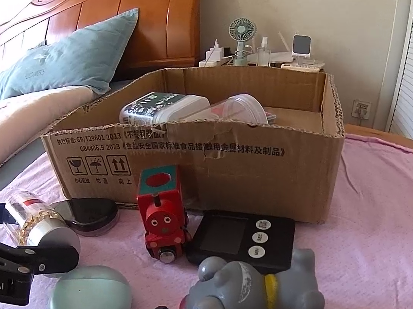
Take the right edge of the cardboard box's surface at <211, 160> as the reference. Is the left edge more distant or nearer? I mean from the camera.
more distant
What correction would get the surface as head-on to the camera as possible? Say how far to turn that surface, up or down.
turn it 30° up
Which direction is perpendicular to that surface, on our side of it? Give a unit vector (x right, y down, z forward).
x=-0.31, y=0.46, z=-0.83
